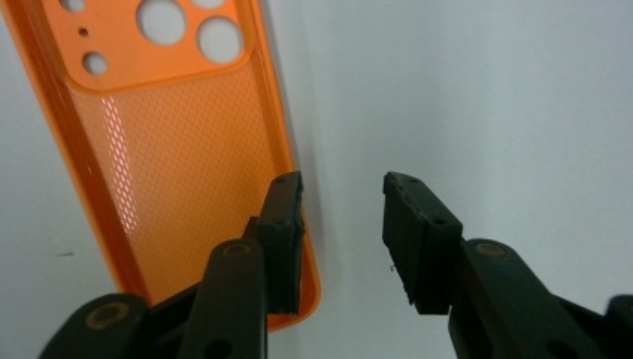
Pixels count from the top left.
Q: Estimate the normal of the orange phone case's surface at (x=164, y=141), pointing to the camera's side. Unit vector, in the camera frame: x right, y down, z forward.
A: (0.23, 0.19, -0.96)
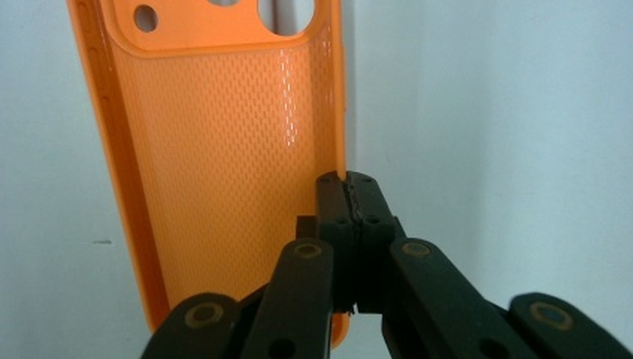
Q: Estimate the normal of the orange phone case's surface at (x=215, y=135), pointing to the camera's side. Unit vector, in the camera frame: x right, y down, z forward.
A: (0.06, 0.25, -0.97)
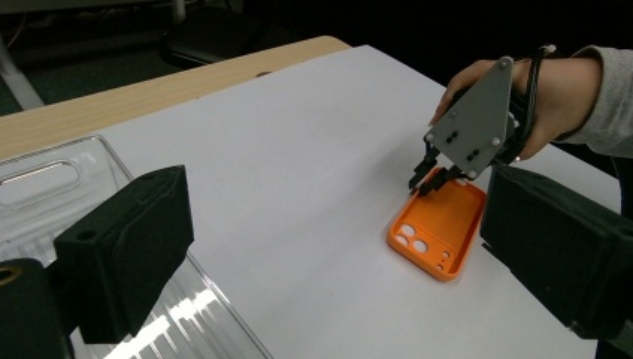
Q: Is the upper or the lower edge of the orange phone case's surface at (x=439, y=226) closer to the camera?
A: The lower edge
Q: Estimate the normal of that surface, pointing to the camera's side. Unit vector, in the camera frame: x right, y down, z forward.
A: (0.20, -0.69, -0.69)
